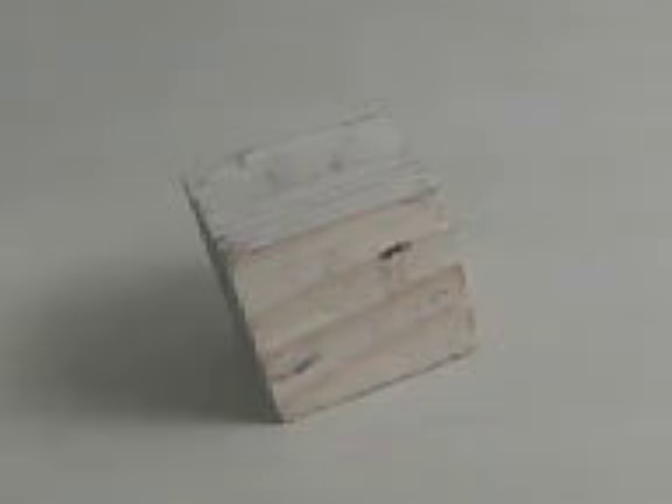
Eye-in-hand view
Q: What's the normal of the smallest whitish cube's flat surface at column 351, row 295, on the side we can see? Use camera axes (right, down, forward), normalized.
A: (0.25, 0.42, -0.87)
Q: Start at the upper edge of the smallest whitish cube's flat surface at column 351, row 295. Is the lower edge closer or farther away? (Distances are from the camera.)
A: farther away
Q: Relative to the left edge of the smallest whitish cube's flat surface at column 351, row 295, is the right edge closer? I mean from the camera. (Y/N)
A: N
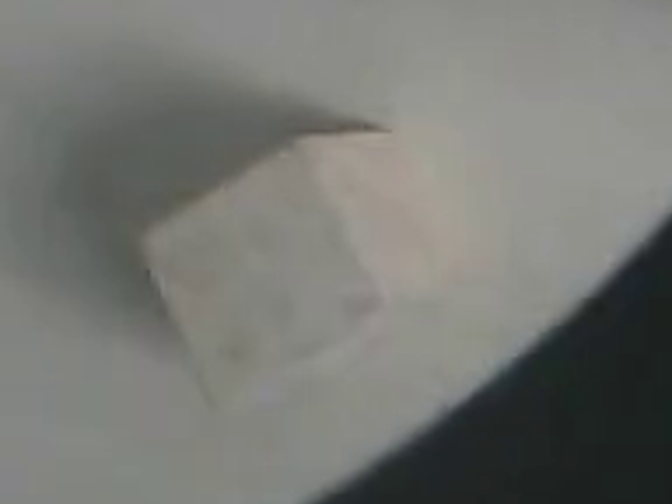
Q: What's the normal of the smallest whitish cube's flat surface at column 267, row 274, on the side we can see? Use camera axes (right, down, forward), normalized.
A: (-0.48, 0.06, -0.88)
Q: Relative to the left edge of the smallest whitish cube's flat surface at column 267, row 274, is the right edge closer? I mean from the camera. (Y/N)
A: Y
